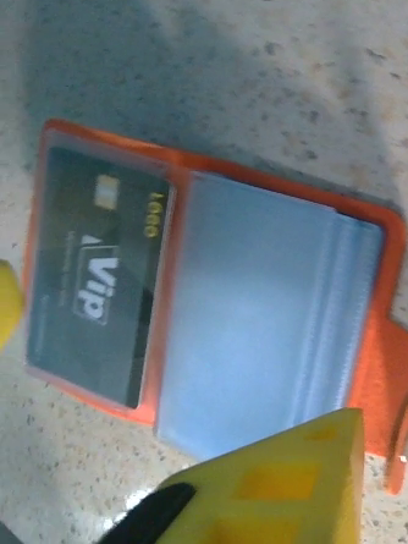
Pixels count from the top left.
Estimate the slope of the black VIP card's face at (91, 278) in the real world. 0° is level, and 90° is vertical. 8°.
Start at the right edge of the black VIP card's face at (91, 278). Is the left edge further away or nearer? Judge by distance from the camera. Further away.
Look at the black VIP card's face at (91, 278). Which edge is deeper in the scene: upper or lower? Lower.
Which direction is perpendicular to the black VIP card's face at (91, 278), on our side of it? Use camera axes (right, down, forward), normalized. (-0.66, 0.11, -0.74)
